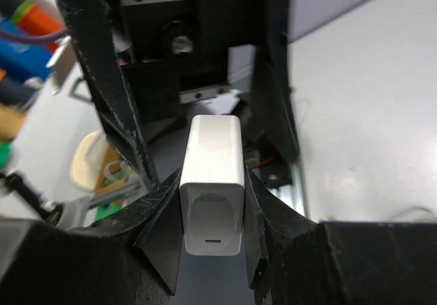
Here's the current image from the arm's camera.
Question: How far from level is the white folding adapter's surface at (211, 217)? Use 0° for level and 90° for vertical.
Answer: 73 degrees

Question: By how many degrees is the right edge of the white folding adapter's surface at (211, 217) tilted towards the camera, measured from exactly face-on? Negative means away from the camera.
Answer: 2

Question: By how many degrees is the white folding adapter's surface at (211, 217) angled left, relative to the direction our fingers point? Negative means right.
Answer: -1

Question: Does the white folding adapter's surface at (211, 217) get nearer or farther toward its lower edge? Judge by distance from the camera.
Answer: farther

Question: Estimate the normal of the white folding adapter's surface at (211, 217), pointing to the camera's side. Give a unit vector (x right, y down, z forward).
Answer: x=-0.01, y=0.56, z=-0.83

